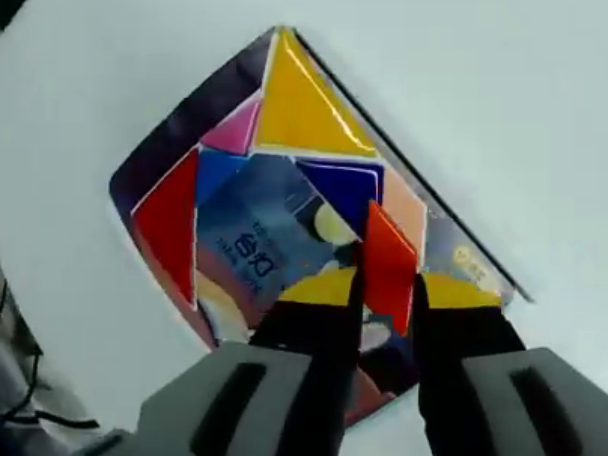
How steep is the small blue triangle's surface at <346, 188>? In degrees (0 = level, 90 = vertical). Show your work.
Normal (right, down, forward): x=-0.17, y=0.09, z=-0.98
Up: x=-0.14, y=0.13, z=-0.98
Result: 3 degrees
